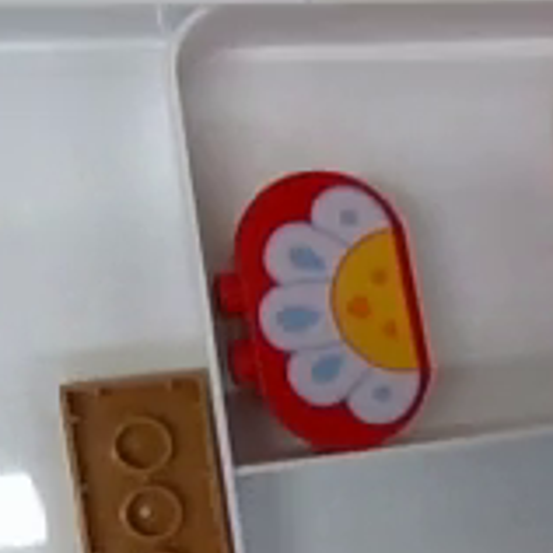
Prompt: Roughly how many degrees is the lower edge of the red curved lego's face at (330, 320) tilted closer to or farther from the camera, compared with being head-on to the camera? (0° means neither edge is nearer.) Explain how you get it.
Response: Normal (right, down, forward): [0.07, -0.10, -0.99]
Result: 4 deg closer to the camera.

